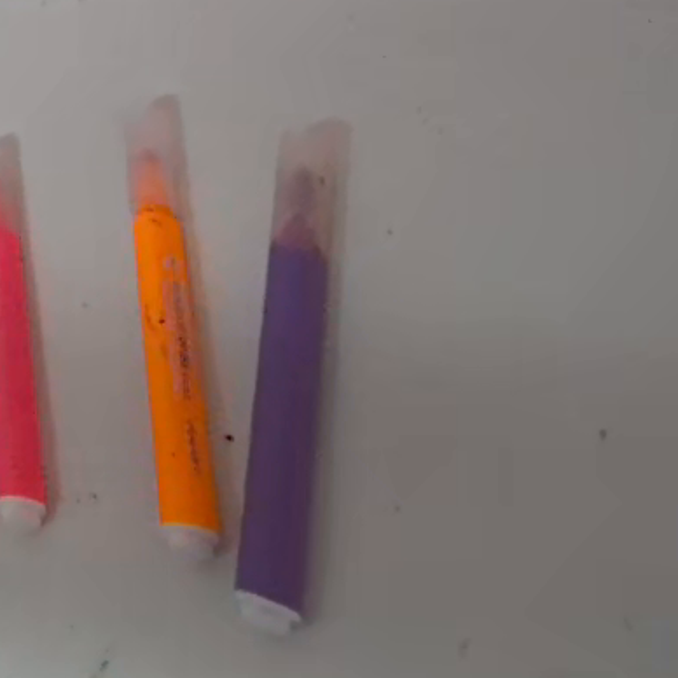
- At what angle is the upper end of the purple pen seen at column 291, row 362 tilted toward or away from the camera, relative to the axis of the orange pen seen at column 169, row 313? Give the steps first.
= Ends: upper column 313, row 118; lower column 267, row 629
Axis, lower to upper (right, down, forward): x=0.15, y=-0.92, z=0.35
Other ends: upper column 148, row 97; lower column 191, row 554
Other axis, lower to upper: x=-0.08, y=-0.88, z=0.47
Result: 8° toward.
